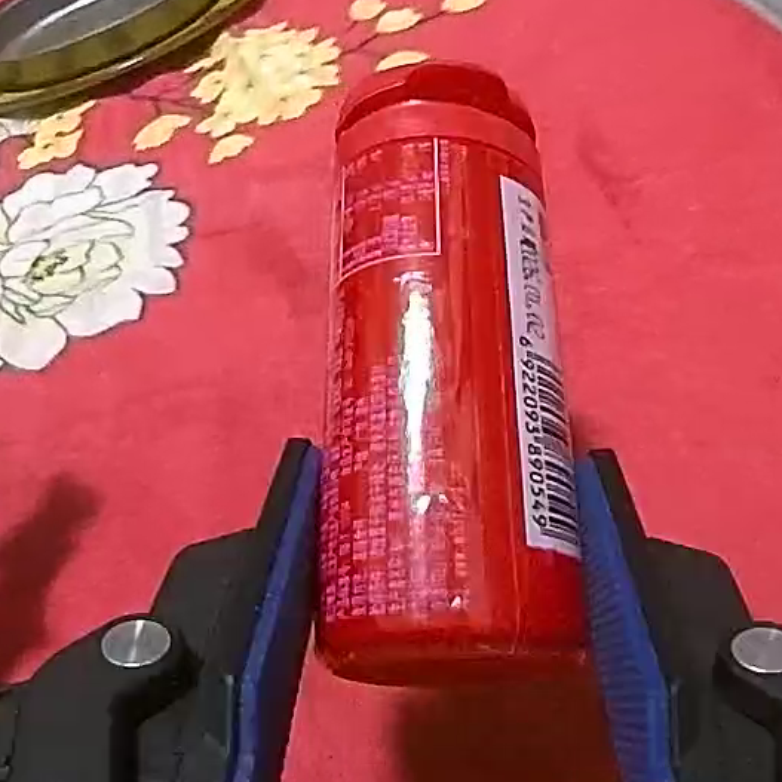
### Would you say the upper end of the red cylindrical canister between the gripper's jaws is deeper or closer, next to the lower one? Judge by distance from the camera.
Deeper.

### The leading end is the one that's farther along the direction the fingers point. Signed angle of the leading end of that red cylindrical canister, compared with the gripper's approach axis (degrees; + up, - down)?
39

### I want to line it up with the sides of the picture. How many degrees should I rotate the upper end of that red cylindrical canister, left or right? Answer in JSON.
{"turn": "right", "degrees": 1}

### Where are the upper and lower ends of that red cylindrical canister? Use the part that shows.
(437, 61) and (448, 681)

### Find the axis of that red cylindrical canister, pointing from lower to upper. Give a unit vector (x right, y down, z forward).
[0.01, -0.89, 0.45]

